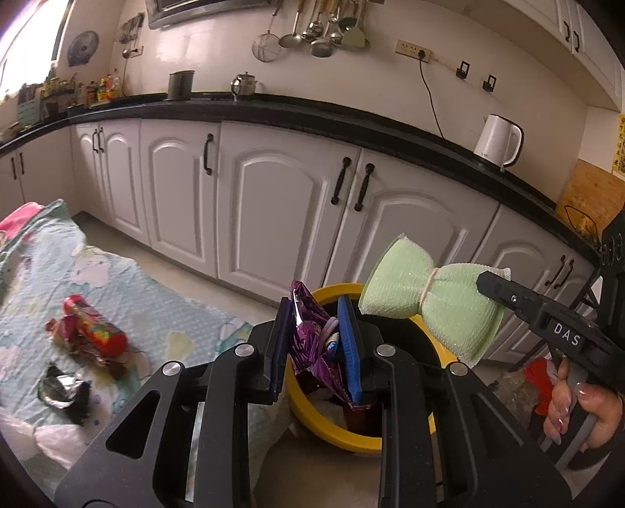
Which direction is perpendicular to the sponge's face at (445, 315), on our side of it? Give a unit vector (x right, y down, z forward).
x=-0.56, y=-0.34, z=-0.76
